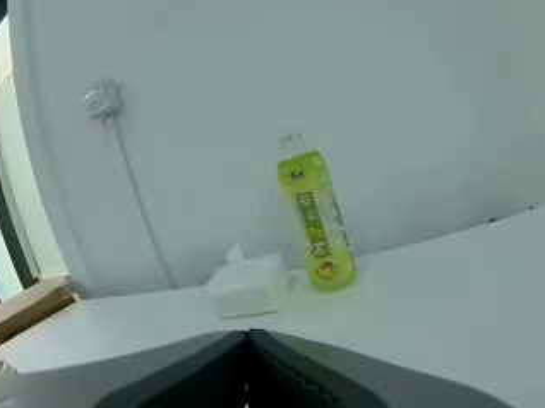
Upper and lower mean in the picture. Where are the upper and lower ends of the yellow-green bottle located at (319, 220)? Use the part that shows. (299, 152) and (338, 290)
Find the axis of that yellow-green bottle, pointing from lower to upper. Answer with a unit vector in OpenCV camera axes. (-0.30, -0.95, -0.12)
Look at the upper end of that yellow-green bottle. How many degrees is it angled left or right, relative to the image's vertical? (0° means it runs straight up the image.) left by 16°
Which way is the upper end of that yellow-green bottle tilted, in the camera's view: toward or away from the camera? toward
